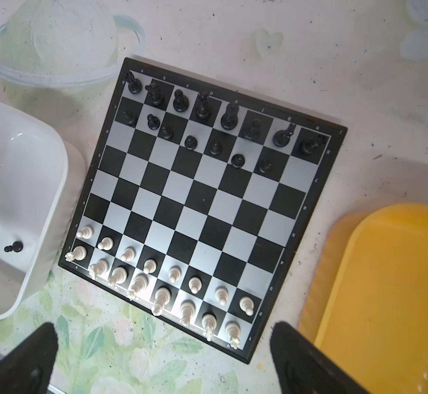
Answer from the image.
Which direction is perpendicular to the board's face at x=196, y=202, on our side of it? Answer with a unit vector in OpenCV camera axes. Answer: (0.03, -0.02, -1.00)
